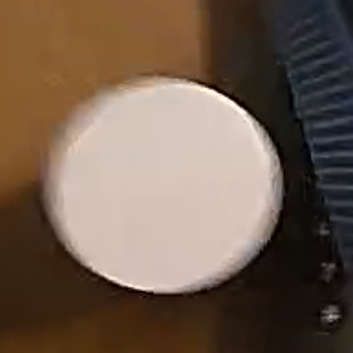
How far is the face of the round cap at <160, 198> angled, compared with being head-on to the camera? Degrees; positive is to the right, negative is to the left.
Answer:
-1
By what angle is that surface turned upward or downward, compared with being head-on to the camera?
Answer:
up by 1 deg
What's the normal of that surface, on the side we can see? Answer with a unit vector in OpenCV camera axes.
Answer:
(-0.01, -0.03, -1.00)
